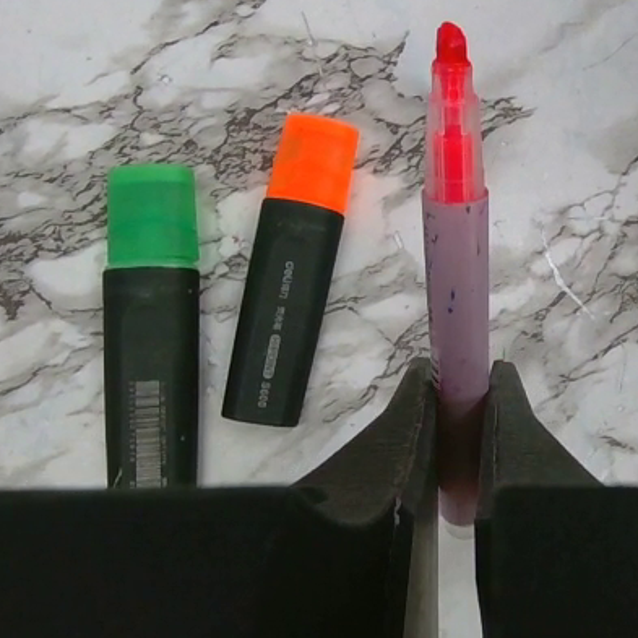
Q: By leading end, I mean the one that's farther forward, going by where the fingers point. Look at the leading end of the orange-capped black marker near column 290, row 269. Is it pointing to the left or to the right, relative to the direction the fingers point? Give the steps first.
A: Ends: upper column 320, row 116; lower column 261, row 424
Axis, lower to upper (right, down, forward): x=0.17, y=-0.98, z=0.10
Fingers: x=0.17, y=-0.79, z=0.59
Result: To the right.
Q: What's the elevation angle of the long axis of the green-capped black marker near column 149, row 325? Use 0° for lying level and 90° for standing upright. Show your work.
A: Ends: upper column 150, row 163; lower column 150, row 489
Axis, lower to upper (right, down, forward): x=-0.04, y=-0.99, z=0.10
Up: x=0.00, y=-0.16, z=-0.99
Result: 3 degrees.
